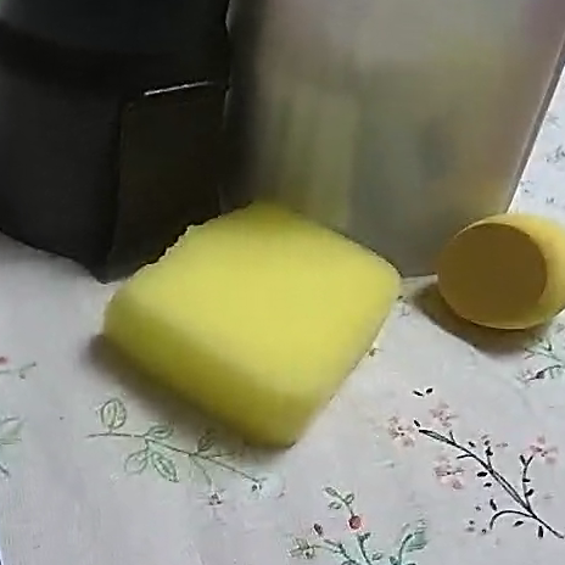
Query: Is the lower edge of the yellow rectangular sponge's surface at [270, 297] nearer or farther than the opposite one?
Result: nearer
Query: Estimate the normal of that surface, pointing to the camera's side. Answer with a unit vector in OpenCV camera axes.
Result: (0.23, -0.71, -0.67)
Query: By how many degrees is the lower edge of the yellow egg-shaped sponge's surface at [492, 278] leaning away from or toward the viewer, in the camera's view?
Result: 4 degrees away
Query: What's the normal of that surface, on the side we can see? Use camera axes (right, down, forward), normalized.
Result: (-0.39, 0.07, -0.92)
